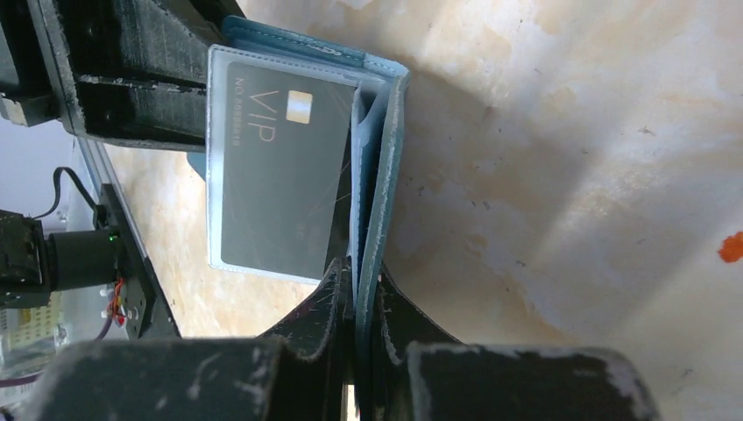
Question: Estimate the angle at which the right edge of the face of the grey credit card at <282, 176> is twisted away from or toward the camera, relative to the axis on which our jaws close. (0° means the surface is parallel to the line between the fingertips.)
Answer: 5 deg toward

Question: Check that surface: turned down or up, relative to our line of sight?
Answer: Down

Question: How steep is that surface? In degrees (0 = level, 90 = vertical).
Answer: 43 deg

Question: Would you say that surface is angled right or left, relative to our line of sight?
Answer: Left

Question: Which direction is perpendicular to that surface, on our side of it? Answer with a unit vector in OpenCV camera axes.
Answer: (-0.08, 0.39, -0.92)

